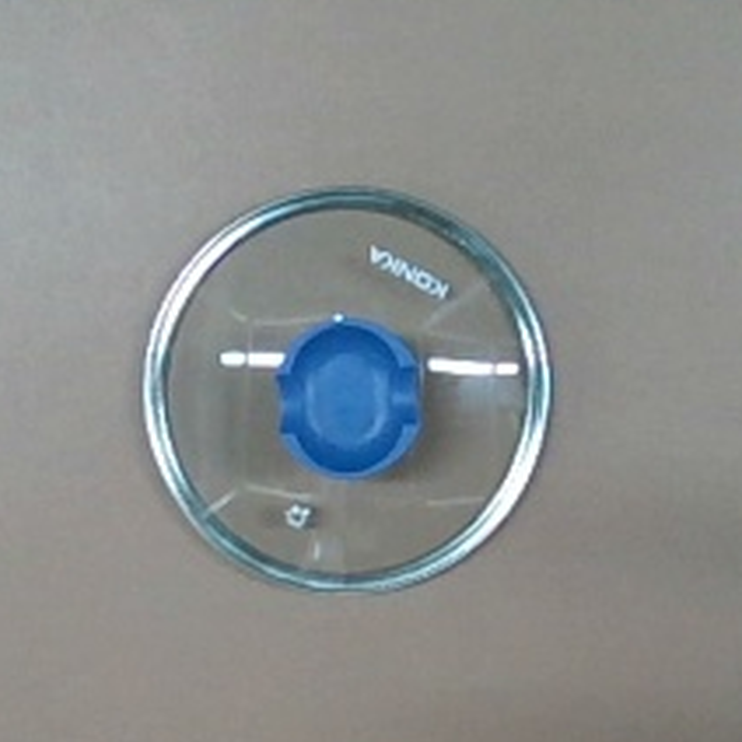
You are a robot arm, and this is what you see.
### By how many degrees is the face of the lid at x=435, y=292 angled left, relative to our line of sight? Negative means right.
-4

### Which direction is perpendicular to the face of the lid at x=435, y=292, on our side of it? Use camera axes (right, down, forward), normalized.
(0.03, 0.03, -1.00)

